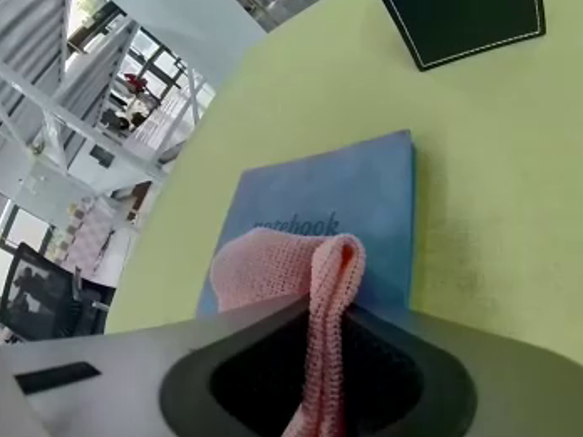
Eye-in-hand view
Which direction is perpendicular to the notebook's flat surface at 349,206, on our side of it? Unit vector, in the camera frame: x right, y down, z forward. [-0.68, -0.34, -0.65]
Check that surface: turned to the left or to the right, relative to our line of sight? Left.
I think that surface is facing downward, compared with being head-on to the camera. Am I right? No.
